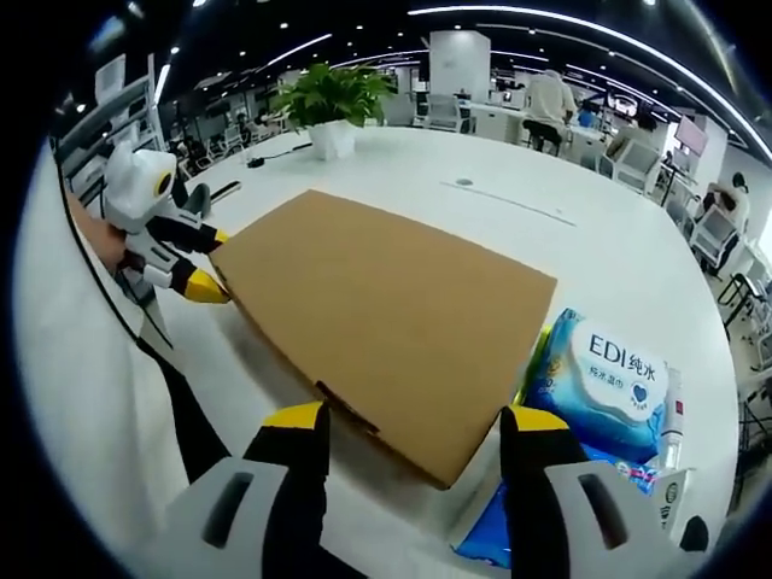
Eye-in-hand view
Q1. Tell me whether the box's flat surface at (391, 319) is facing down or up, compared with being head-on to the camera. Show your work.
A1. Normal (right, down, forward): [-0.11, -0.69, -0.71]
Result: up

